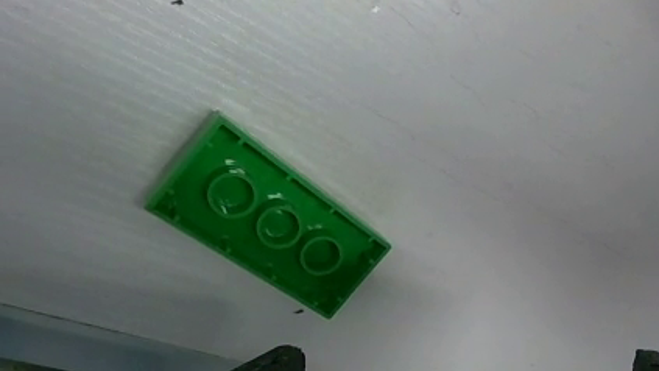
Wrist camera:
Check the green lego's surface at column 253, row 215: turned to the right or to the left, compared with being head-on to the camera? To the right.
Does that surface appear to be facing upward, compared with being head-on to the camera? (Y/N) N
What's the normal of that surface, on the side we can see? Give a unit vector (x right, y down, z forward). (0.29, 0.24, -0.92)
